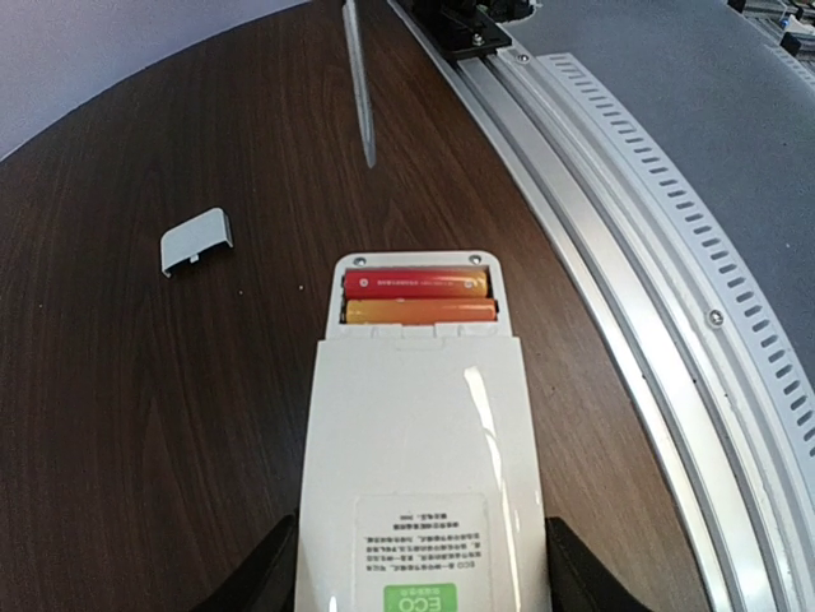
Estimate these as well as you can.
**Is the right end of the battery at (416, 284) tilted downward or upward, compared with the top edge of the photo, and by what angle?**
0 degrees

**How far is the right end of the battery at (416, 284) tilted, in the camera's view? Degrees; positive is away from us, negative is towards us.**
1

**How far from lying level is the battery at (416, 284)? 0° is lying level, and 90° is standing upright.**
6 degrees

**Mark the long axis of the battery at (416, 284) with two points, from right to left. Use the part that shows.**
(488, 284) and (344, 285)

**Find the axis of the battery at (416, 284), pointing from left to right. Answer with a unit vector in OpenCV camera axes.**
(1.00, -0.01, 0.00)

